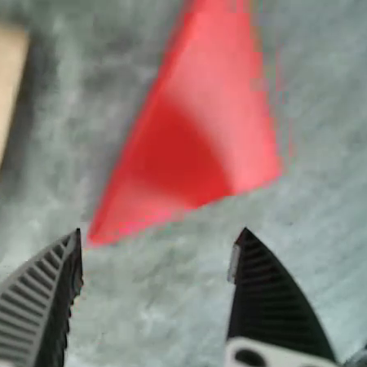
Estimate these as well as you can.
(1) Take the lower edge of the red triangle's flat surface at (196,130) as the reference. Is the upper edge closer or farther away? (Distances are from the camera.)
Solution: closer
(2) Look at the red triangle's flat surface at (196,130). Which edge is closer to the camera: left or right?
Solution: left
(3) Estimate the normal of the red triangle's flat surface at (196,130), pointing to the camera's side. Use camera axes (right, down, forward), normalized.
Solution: (0.24, 0.53, -0.81)
